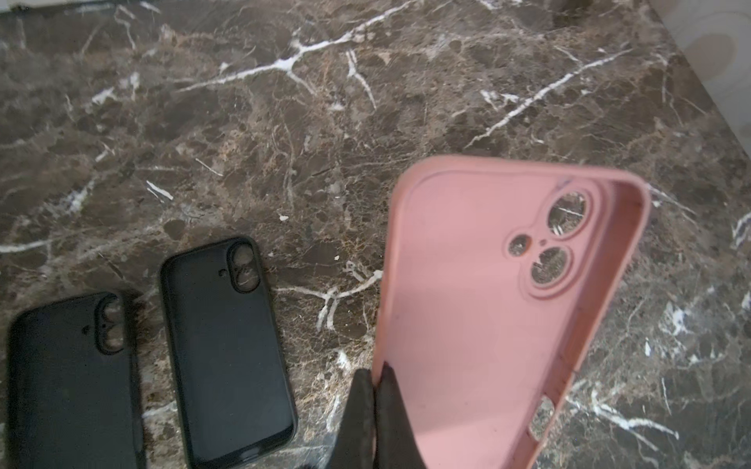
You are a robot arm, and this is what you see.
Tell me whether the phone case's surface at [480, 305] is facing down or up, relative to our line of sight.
Down.
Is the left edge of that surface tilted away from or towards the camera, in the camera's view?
Towards the camera.
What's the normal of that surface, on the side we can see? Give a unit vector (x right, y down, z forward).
[0.16, 0.35, -0.92]
